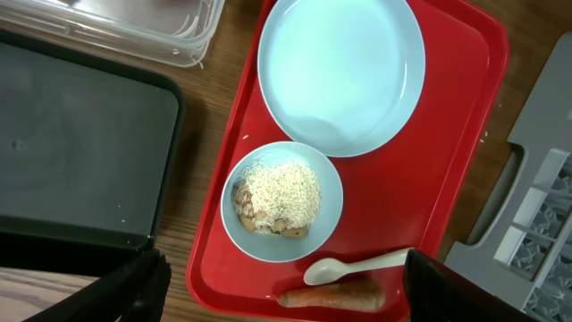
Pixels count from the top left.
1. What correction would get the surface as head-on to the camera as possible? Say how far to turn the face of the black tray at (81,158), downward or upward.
turn it 10 degrees up
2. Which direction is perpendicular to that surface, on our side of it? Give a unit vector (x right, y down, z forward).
x=0.24, y=0.17, z=-0.96
